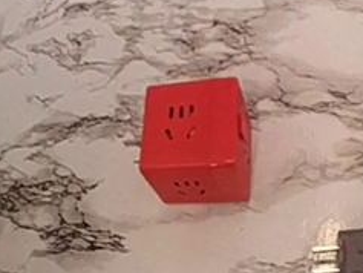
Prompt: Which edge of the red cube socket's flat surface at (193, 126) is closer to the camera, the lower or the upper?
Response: Lower.

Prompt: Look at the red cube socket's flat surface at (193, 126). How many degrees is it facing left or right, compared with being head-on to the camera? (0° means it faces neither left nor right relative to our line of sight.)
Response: Left by 15°.

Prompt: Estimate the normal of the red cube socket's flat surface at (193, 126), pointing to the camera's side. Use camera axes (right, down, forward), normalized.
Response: [-0.25, -0.45, -0.86]

